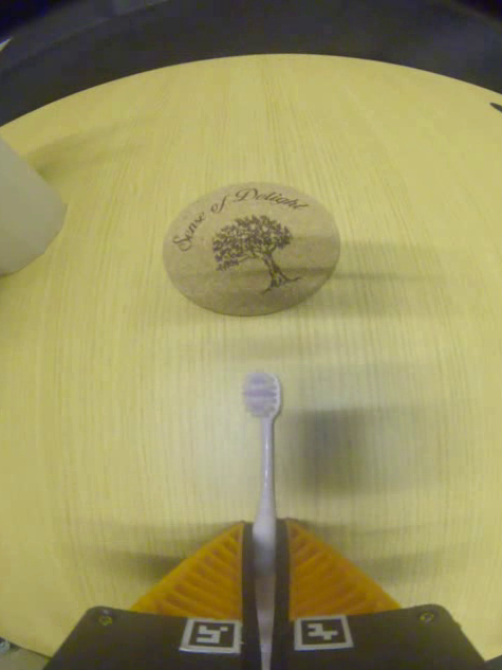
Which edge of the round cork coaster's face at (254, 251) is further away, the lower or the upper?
the upper edge
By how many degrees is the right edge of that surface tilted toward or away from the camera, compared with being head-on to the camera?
6 deg toward the camera
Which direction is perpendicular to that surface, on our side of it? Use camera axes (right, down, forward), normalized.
(-0.09, -0.31, -0.95)
